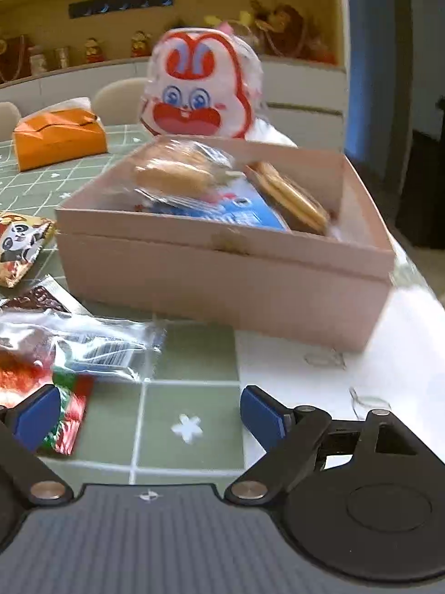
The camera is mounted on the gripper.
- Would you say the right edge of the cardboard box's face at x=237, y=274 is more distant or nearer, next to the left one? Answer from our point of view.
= nearer
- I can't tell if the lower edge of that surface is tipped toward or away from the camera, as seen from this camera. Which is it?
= away
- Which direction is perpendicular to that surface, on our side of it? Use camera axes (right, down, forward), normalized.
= x=-0.19, y=0.57, z=-0.80
